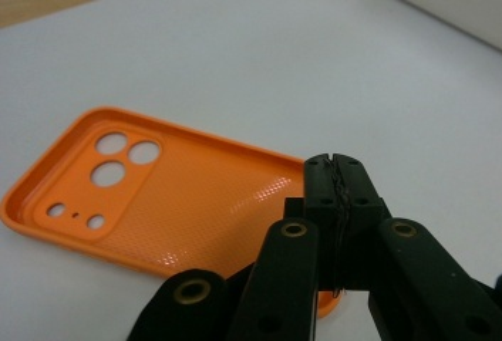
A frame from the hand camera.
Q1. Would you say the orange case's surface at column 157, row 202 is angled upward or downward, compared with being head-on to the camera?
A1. up

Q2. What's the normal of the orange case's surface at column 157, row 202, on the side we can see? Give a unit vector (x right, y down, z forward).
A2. [-0.02, -0.56, -0.83]

